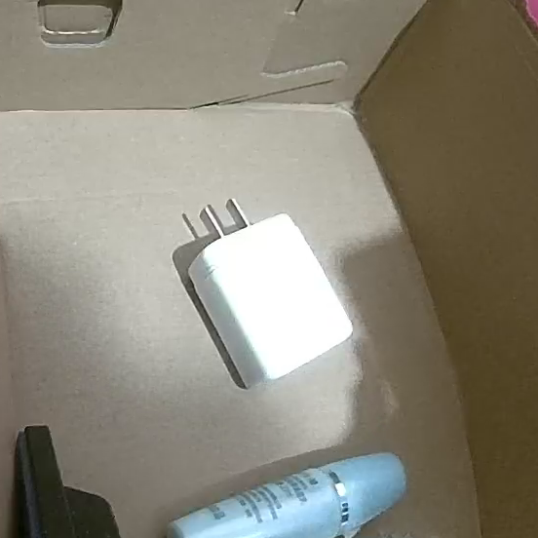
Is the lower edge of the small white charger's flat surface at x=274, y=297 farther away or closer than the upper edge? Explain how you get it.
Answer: Normal (right, down, forward): x=0.42, y=-0.38, z=-0.83
Result: closer
